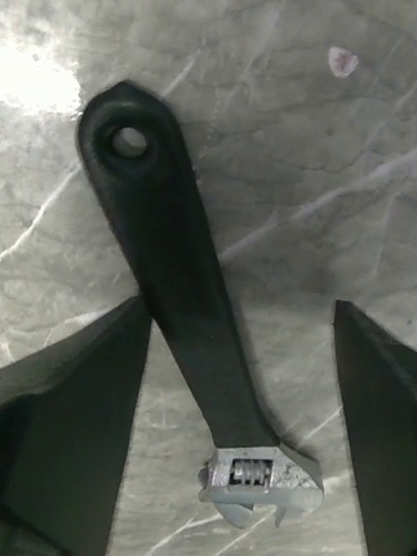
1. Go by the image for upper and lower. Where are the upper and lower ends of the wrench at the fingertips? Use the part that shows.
<116, 83> and <269, 532>
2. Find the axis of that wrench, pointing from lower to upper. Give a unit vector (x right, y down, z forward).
x=-0.23, y=-0.77, z=-0.59
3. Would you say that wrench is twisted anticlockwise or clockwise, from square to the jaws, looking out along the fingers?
anticlockwise
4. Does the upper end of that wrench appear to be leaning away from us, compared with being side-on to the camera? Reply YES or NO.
NO
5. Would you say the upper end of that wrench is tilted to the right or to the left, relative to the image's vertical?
to the left
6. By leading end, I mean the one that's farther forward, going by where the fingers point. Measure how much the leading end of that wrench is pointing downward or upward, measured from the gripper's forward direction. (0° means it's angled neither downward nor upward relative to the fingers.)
75 deg upward
